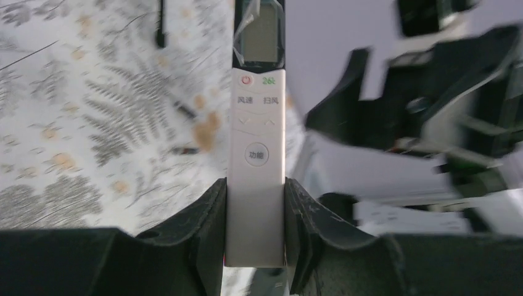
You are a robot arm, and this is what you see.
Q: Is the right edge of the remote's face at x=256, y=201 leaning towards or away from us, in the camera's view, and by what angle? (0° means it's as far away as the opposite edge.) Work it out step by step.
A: Normal (right, down, forward): (0.06, -0.22, -0.97)
Result: 2 degrees away
